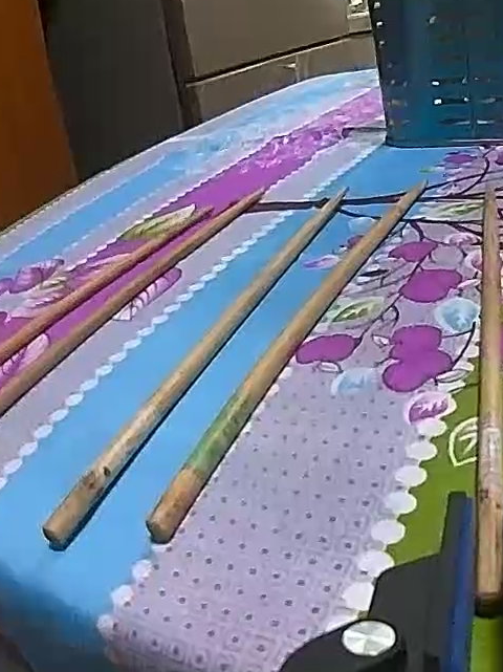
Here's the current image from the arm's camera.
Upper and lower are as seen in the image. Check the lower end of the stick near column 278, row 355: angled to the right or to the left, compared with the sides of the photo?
to the left
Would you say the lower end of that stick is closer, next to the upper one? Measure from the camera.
yes
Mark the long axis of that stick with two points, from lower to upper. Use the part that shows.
column 150, row 537 and column 420, row 180
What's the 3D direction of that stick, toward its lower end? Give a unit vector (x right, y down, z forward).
x=-0.47, y=0.54, z=-0.70
